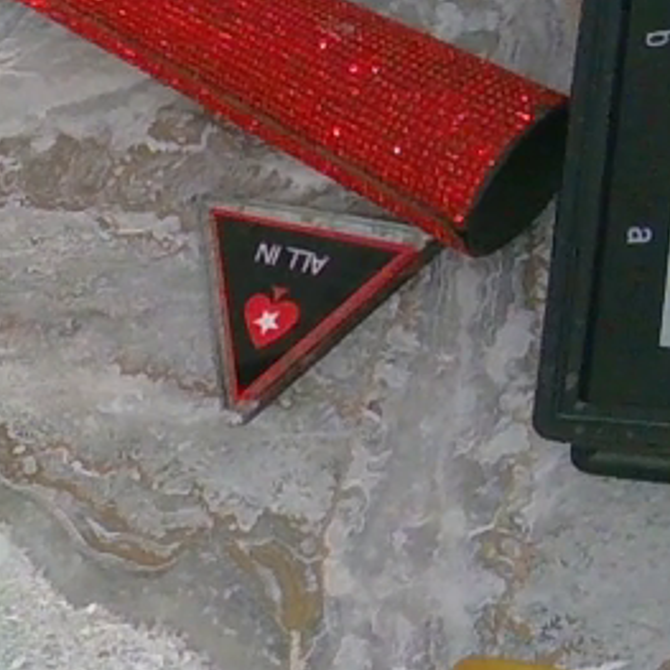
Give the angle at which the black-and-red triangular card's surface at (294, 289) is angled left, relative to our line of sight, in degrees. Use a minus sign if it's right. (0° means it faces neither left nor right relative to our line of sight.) 23
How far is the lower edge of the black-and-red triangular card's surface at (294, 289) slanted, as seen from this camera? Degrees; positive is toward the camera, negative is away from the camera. 17
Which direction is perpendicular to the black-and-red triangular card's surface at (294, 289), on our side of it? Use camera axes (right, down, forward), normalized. x=-0.35, y=-0.24, z=-0.91
